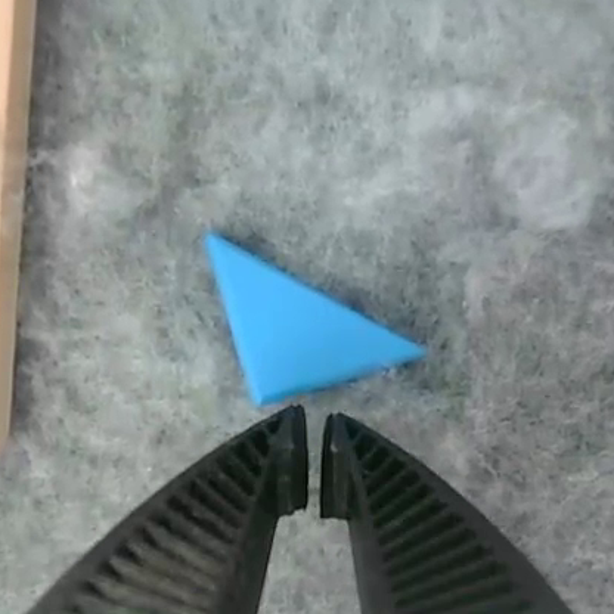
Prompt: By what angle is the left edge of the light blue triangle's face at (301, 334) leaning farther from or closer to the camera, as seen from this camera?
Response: 3 deg closer to the camera

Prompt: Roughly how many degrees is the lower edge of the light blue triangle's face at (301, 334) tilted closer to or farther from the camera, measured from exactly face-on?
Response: 4 deg closer to the camera

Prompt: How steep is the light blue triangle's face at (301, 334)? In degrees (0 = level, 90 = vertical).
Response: 12 deg

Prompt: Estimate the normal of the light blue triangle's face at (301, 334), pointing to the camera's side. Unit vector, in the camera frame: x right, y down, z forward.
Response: [0.06, -0.12, -0.99]

